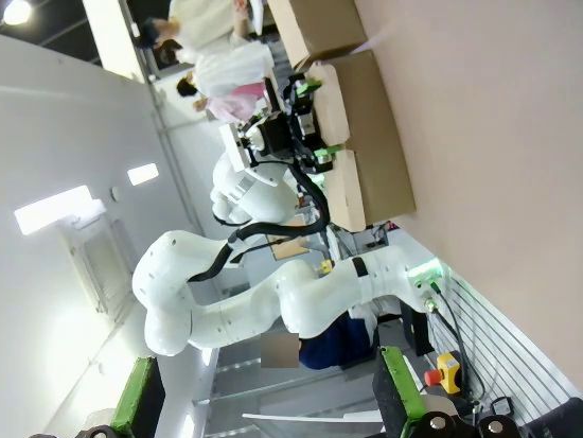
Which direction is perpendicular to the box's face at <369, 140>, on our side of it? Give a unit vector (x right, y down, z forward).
(0.09, 0.21, -0.97)
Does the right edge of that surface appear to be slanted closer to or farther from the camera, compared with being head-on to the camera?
farther from the camera
